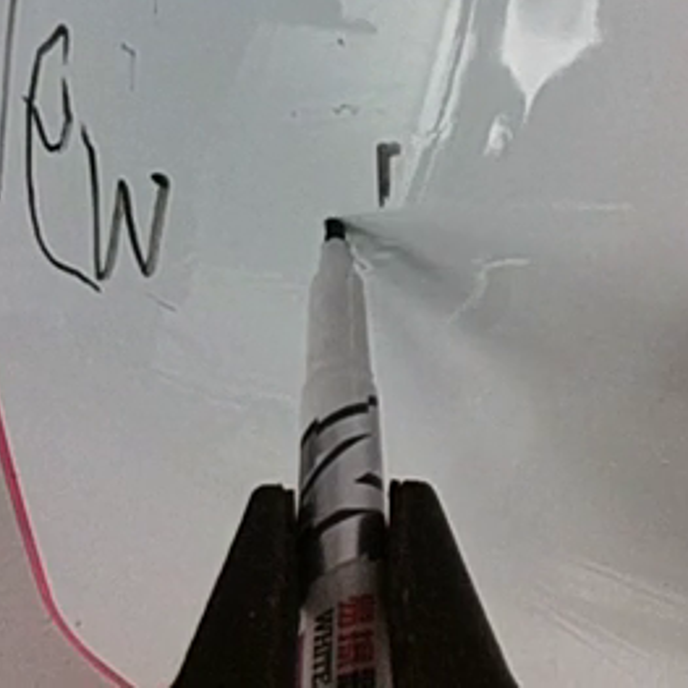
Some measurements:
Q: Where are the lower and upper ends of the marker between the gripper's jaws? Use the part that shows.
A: [343, 687] and [339, 221]
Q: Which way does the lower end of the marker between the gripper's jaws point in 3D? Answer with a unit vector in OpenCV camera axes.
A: x=0.01, y=0.56, z=-0.83
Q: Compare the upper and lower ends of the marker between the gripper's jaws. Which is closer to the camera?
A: lower
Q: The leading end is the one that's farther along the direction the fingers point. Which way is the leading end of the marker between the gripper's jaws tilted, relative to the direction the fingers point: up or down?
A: down
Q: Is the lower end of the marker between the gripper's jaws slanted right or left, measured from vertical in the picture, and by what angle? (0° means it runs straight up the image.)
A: 0°
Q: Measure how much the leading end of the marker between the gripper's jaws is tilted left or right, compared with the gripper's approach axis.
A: 1° left
